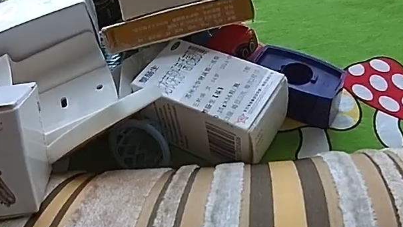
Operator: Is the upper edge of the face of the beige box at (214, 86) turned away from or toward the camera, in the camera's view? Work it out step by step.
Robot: Normal (right, down, forward): [-0.10, -0.65, -0.76]
Result: away from the camera
